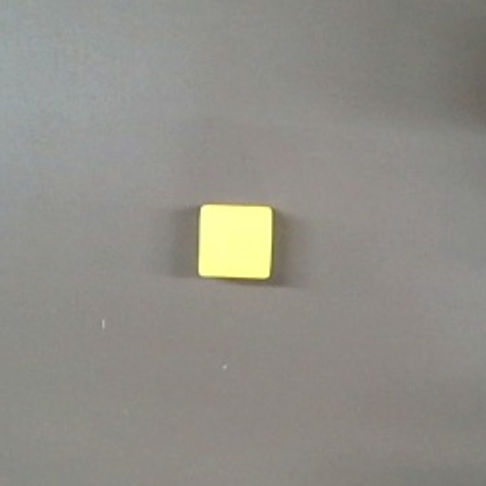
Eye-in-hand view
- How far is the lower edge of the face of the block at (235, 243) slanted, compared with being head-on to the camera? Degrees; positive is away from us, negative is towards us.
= 2
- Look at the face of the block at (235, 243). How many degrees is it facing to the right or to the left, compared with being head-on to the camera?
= 4° to the left.
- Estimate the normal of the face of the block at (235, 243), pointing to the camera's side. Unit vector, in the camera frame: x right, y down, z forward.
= [-0.05, 0.03, -1.00]
